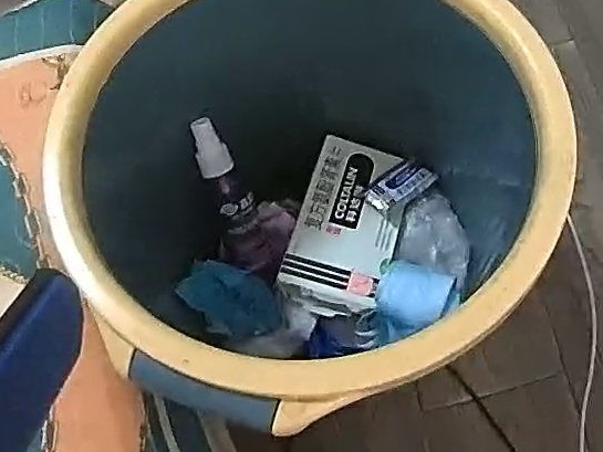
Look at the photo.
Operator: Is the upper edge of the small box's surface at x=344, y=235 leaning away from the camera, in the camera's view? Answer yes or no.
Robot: yes
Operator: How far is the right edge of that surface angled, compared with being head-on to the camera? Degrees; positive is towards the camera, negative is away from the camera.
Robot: -8
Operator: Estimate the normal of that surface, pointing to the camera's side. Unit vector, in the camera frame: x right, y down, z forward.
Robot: x=0.06, y=-0.48, z=-0.87
